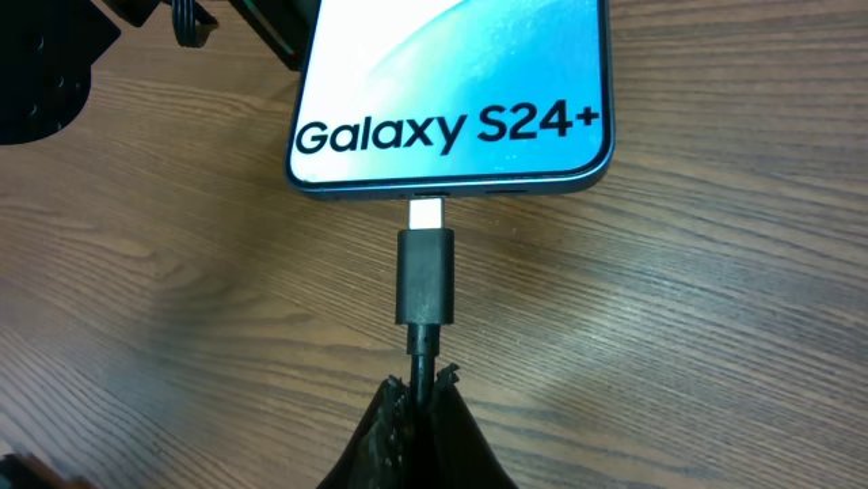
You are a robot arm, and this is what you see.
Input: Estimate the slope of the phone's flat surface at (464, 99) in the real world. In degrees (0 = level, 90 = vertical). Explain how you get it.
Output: Normal (right, down, forward): [-0.24, -0.24, -0.94]
Up: [-0.33, -0.27, -0.90]
Result: 6 deg
